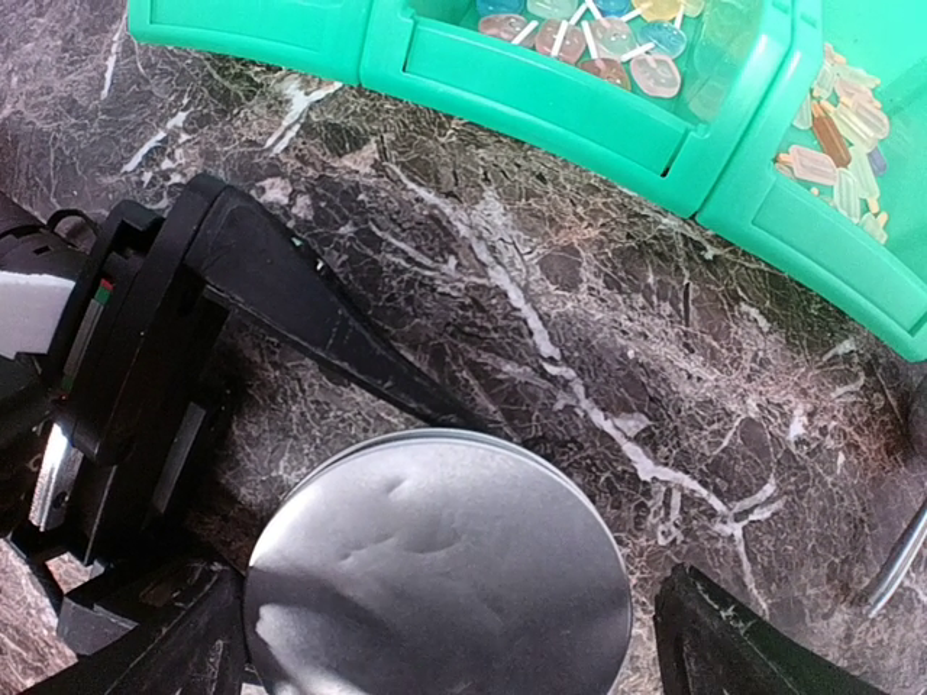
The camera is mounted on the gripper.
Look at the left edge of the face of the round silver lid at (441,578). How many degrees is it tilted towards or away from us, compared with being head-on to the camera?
2 degrees away from us

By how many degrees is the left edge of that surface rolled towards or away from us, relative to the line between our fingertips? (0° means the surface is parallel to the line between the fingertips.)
1 degree away from us

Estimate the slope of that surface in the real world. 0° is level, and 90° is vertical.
2 degrees

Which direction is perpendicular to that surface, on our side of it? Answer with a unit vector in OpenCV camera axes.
x=0.00, y=-0.17, z=-0.99

